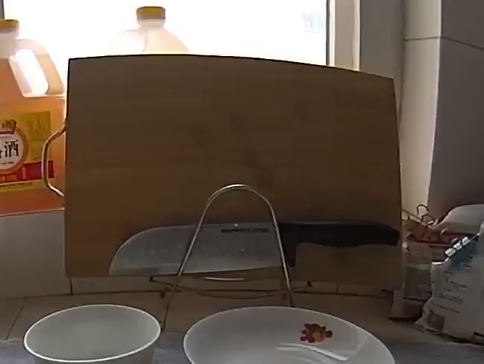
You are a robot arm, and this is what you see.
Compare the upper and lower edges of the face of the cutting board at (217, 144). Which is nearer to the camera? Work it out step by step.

Normal (right, down, forward): [0.14, -0.24, -0.96]
Result: The lower edge

